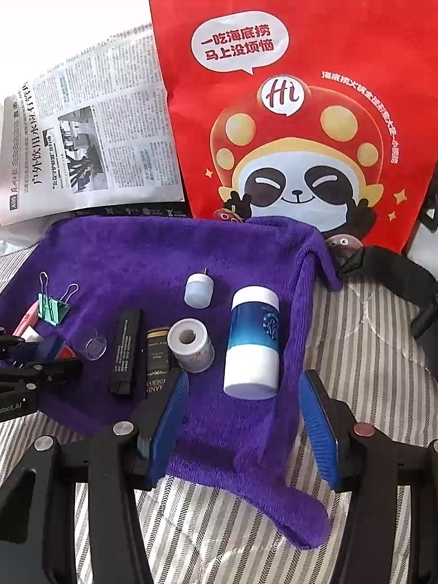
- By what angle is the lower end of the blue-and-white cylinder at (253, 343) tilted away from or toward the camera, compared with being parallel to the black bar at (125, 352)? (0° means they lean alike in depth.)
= Toward by 1°
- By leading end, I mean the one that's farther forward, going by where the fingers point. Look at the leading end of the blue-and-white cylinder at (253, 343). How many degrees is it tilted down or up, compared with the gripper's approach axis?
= Up by 39°
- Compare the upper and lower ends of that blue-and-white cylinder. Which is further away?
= Upper
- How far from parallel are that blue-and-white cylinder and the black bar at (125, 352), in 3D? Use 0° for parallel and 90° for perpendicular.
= 11°
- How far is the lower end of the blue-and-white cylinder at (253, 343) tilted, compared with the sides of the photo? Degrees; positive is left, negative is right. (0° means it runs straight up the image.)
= 4
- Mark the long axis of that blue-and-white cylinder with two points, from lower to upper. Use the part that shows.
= (248, 400) and (257, 286)
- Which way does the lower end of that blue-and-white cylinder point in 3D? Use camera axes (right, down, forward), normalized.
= x=-0.14, y=0.78, z=-0.62
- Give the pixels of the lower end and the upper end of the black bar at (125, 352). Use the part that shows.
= (121, 396) and (130, 308)
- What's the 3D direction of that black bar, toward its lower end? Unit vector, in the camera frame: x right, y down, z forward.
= x=0.05, y=0.78, z=-0.63
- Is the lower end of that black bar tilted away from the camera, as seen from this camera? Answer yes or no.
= No
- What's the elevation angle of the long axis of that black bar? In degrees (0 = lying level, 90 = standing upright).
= 0°
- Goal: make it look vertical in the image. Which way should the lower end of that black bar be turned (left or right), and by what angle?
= Turn it right by 6°
